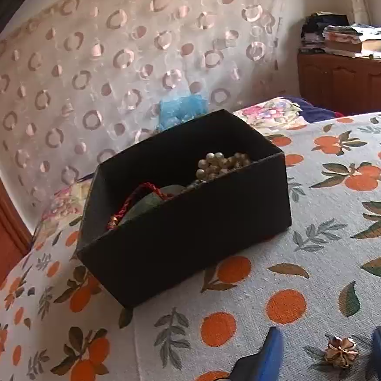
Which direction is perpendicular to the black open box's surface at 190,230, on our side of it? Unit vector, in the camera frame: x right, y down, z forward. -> [0.20, 0.44, -0.87]
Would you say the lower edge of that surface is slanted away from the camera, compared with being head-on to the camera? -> Yes.
